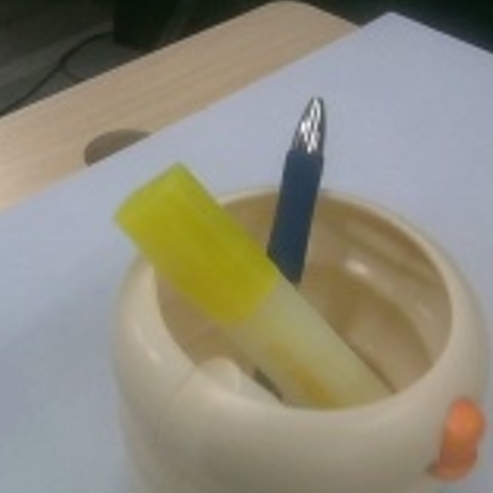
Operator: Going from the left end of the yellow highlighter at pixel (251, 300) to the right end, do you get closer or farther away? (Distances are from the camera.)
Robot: farther away
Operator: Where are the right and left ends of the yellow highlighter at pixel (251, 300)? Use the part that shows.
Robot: (367, 415) and (139, 189)
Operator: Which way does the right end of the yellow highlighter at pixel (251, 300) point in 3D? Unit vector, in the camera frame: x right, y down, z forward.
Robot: x=0.65, y=0.67, z=0.36
